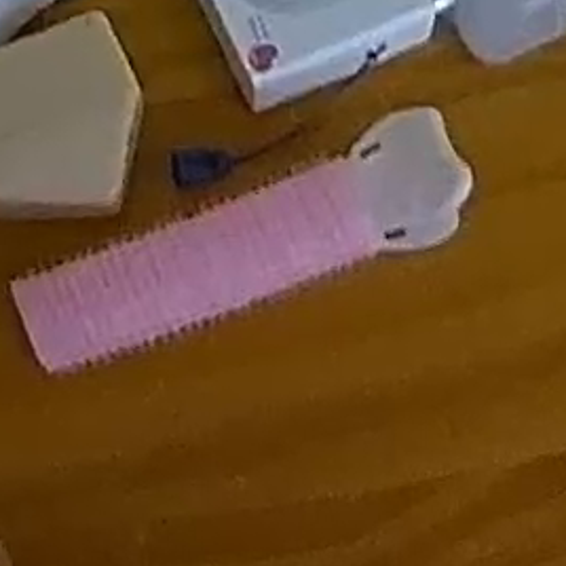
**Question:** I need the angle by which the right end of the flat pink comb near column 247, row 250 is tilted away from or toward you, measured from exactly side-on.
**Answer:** Away by 4 degrees

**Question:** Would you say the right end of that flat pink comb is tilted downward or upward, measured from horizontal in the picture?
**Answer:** Up

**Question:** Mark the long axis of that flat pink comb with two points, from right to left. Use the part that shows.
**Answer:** column 467, row 156 and column 23, row 332

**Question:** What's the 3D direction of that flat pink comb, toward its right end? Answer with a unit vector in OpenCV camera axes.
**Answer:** x=0.92, y=-0.38, z=0.08

